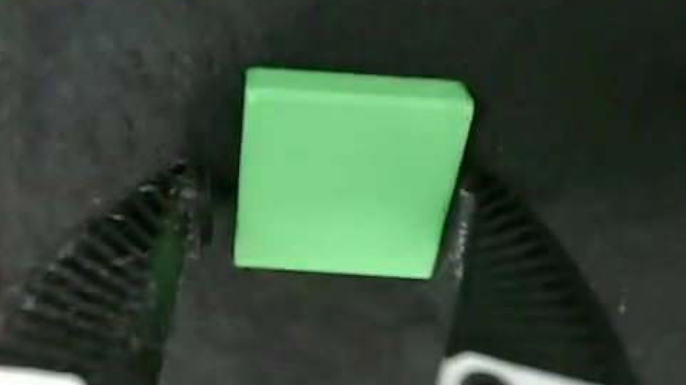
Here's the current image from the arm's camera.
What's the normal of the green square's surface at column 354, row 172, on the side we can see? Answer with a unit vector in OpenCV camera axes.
[0.09, 0.61, -0.79]
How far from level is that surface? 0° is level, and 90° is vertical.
1 deg
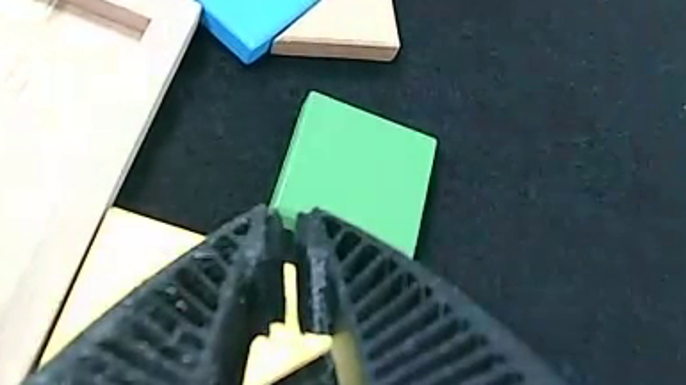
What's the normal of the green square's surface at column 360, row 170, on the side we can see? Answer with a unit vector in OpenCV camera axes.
[0.27, -0.37, -0.89]
